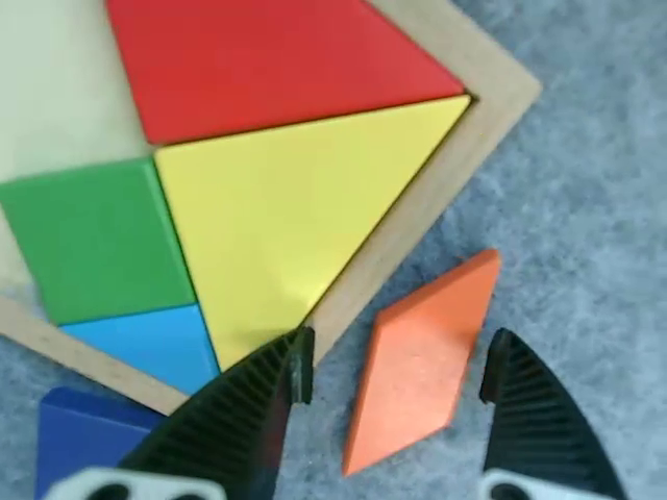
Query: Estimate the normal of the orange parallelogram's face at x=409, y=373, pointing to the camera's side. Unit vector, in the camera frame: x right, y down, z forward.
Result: (0.01, 0.38, -0.93)
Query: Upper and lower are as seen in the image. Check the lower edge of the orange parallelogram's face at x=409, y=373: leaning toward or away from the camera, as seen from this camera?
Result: away
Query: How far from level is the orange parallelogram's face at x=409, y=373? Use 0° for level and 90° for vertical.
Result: 3°
